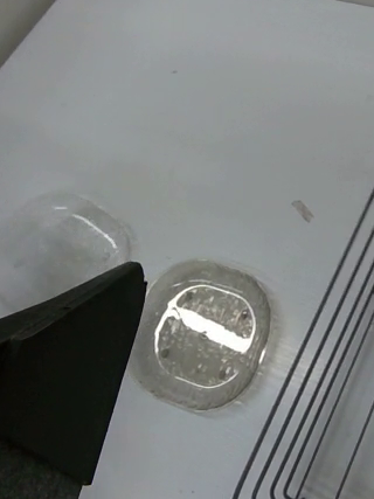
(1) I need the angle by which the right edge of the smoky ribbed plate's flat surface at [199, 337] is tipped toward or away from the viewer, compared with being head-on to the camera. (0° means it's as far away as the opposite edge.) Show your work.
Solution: Normal (right, down, forward): (-0.37, -0.35, -0.86)
Result: 21 degrees toward the viewer
